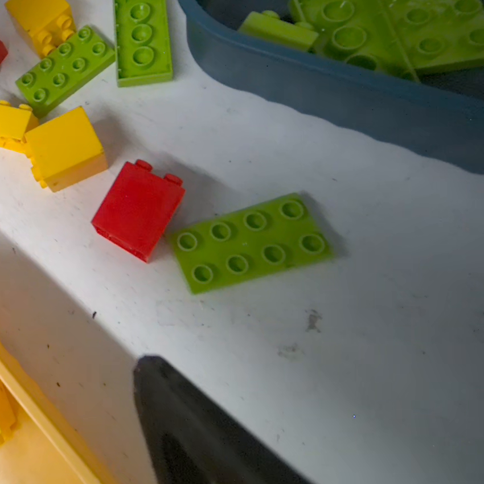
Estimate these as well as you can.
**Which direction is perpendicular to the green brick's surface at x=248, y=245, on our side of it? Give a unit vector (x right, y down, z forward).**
(0.19, -0.16, -0.97)

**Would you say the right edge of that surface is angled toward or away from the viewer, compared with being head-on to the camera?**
Away.

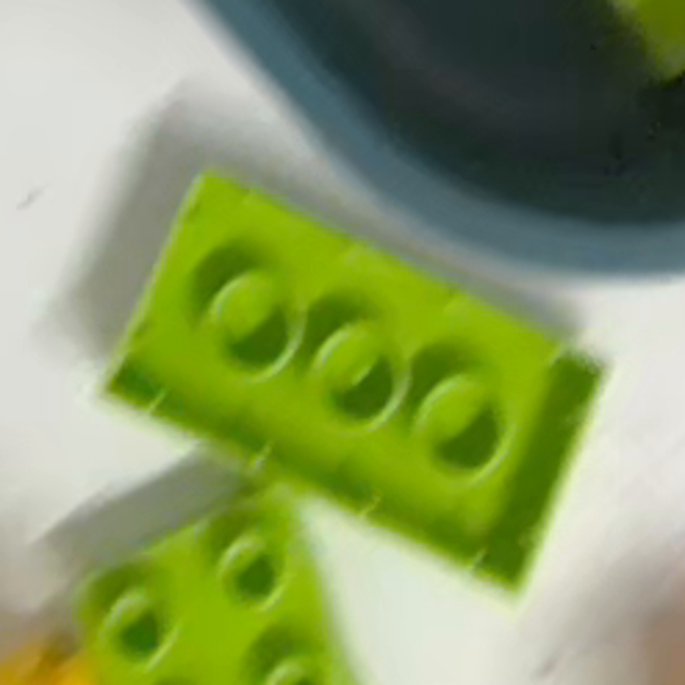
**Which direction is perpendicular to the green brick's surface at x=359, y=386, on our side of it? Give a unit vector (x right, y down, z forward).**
(0.03, 0.06, -1.00)

